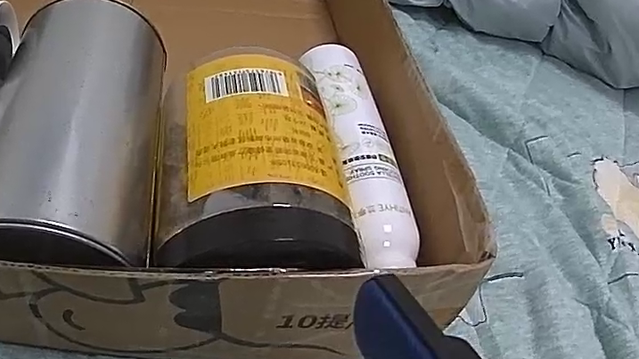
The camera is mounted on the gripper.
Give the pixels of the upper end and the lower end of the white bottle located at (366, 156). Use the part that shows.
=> (329, 41) and (395, 273)
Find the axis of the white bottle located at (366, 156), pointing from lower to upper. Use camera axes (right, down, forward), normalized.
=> (-0.15, -0.74, 0.66)
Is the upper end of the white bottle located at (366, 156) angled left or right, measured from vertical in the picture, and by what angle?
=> Left by 16 deg.
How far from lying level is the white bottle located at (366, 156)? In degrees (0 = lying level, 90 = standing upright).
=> 3 deg.
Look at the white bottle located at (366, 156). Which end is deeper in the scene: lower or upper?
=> Upper.
